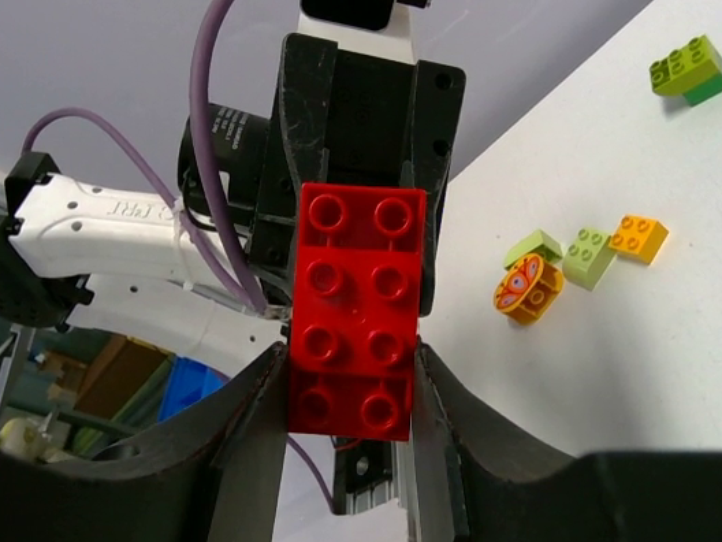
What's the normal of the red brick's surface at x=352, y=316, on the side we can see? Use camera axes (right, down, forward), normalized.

x=-0.02, y=-0.03, z=-1.00

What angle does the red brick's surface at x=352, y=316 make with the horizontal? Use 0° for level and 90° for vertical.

62°

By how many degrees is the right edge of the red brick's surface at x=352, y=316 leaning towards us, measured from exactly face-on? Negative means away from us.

2

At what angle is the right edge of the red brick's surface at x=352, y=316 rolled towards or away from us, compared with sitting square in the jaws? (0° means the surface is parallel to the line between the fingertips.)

0°

